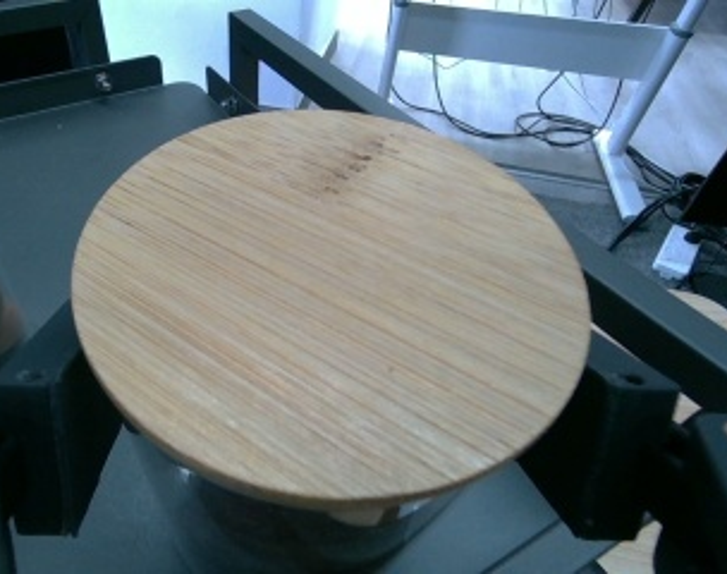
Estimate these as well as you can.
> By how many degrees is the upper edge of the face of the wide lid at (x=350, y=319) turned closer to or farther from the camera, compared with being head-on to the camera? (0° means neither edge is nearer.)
Farther by 36 degrees
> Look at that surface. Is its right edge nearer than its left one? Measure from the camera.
No
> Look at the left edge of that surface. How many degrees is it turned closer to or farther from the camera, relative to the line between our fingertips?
0 degrees
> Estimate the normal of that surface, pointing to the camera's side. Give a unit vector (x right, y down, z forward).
(0.17, -0.63, -0.76)
